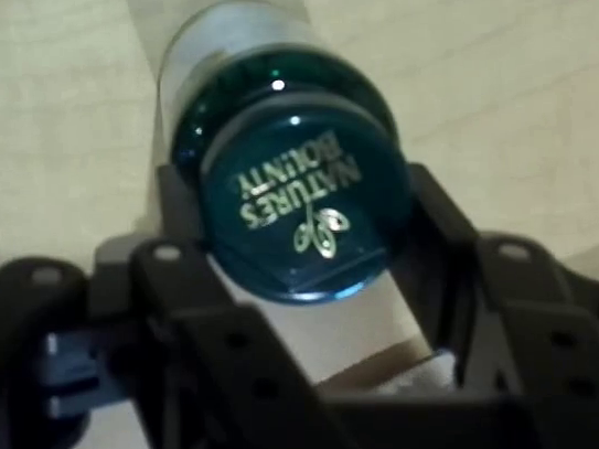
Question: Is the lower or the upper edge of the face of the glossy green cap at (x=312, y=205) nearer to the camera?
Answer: the upper edge

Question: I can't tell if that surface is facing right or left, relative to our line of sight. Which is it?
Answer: right

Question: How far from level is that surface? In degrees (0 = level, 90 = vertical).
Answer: 5 degrees

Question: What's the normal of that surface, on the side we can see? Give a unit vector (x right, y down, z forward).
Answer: x=0.27, y=0.26, z=-0.93

